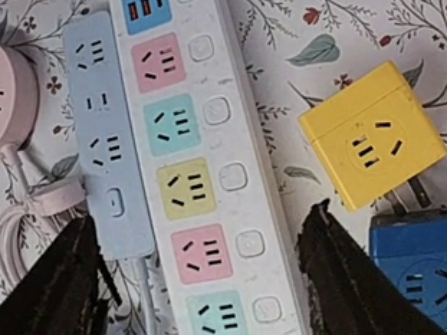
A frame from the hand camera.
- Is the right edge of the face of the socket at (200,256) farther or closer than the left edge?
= Closer.
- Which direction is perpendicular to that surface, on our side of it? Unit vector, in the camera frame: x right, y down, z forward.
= x=-0.32, y=0.00, z=-0.95
